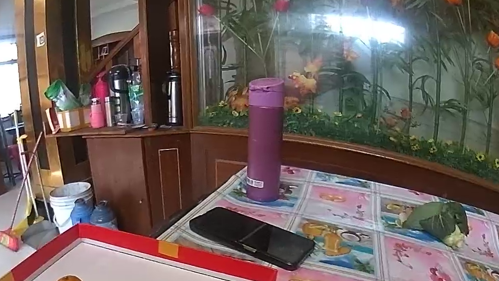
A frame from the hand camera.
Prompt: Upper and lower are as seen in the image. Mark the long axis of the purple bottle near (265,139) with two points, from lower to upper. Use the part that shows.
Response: (261,202) and (267,77)

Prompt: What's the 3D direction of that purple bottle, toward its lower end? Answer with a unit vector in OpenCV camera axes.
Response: [-0.04, 0.98, 0.17]

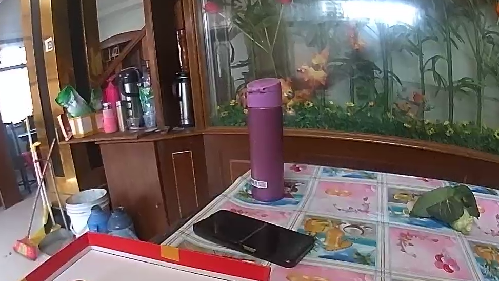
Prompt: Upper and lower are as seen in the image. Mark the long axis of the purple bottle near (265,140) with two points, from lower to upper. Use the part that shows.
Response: (268,202) and (261,78)

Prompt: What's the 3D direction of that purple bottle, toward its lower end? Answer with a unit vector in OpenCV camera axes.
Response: [0.07, 0.98, 0.19]

